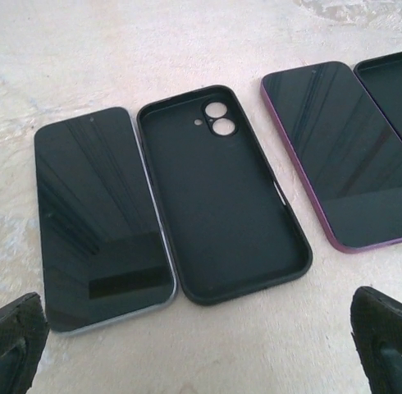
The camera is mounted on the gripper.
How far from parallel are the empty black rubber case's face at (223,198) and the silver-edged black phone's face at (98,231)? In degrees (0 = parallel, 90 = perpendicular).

1°

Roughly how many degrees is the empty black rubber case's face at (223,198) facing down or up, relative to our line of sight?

30° up

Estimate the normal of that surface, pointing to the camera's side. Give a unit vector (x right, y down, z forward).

(-0.01, -0.50, -0.87)

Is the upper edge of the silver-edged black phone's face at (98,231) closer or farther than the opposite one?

farther

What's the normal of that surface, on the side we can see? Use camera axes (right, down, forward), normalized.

(-0.03, -0.48, -0.88)

